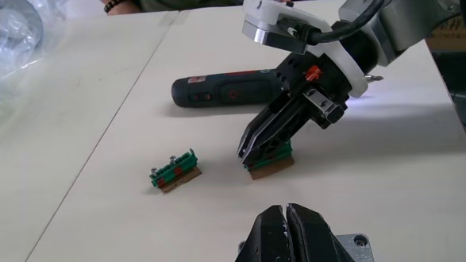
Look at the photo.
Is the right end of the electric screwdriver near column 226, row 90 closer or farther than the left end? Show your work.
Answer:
Ends: right column 280, row 86; left column 171, row 93
Axis, left to right (right, down, forward): [0.96, -0.04, -0.27]
Result: closer
